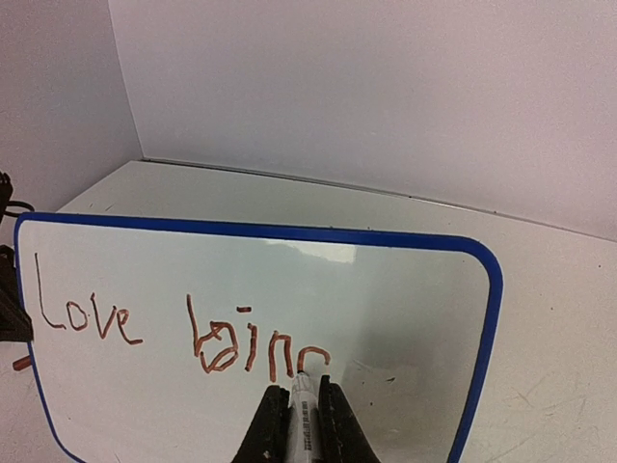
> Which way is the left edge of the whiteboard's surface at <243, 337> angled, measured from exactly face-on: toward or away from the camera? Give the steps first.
Normal (right, down, forward): x=-0.21, y=0.07, z=-0.98
Result: Away.
